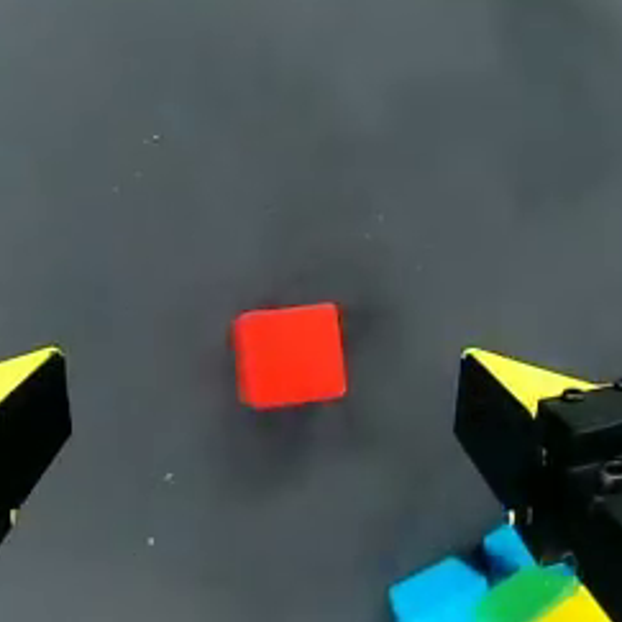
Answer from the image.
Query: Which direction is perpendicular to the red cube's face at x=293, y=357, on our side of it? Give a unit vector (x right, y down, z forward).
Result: (0.21, -0.07, -0.97)
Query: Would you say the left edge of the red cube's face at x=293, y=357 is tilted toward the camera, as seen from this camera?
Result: Yes.
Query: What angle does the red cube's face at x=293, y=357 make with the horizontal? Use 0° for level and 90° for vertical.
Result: 1 degree.
